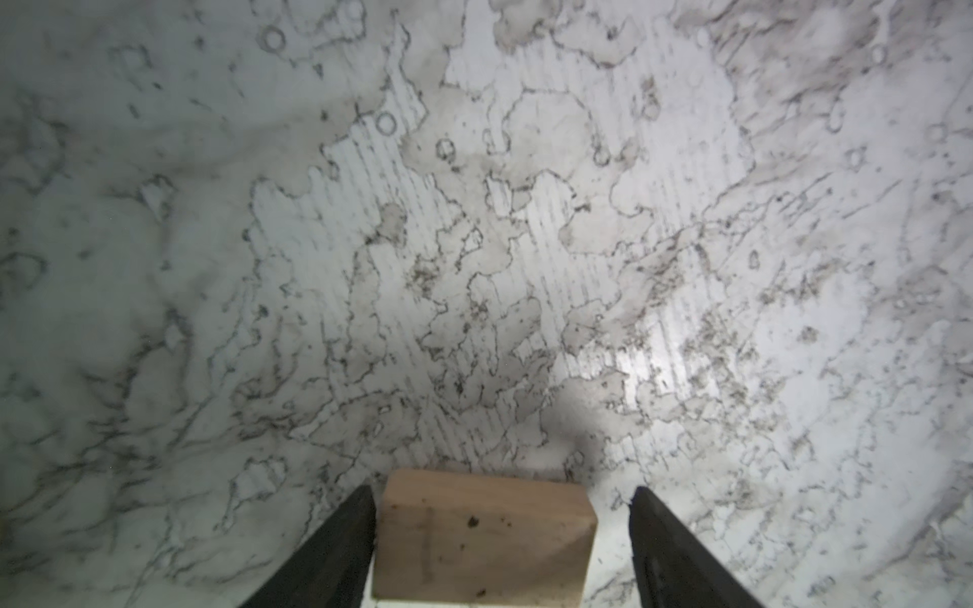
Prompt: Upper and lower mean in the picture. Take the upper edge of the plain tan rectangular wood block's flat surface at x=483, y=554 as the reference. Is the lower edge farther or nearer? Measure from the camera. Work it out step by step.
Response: Normal (right, down, forward): [0.02, 0.14, -0.99]
Result: farther

